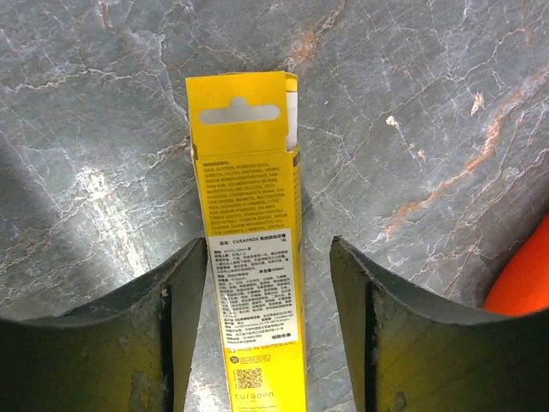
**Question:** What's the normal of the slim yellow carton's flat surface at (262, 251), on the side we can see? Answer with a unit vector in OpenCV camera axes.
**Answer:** x=0.16, y=0.26, z=-0.95

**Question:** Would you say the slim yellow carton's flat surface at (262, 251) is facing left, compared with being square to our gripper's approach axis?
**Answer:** no

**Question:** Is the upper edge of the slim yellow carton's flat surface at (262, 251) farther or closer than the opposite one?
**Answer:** closer

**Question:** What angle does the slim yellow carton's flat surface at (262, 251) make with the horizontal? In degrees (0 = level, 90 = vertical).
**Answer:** 1 degree

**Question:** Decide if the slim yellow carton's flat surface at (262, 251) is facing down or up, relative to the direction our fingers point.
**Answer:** up

